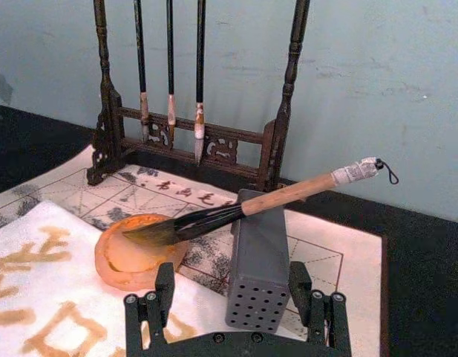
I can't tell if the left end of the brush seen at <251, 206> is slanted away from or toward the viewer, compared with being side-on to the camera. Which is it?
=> Away.
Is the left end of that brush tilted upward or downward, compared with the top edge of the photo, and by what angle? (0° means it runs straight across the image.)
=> 18 degrees down.
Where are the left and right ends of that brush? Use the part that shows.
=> <126, 248> and <383, 162>
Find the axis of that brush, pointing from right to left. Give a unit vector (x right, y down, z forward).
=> x=-0.85, y=0.34, z=0.40
